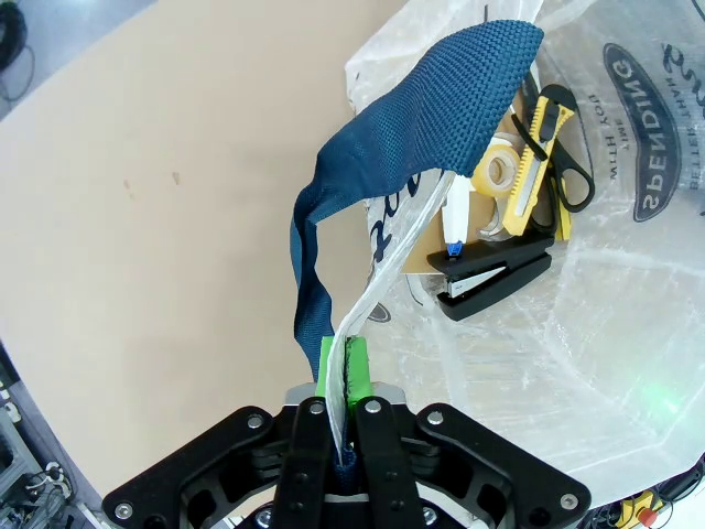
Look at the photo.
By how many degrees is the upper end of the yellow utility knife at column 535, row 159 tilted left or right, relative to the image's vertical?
right by 19 degrees
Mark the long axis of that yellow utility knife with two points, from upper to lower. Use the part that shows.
column 558, row 85 and column 508, row 232
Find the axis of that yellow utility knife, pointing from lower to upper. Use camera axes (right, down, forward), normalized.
[0.31, -0.91, -0.26]
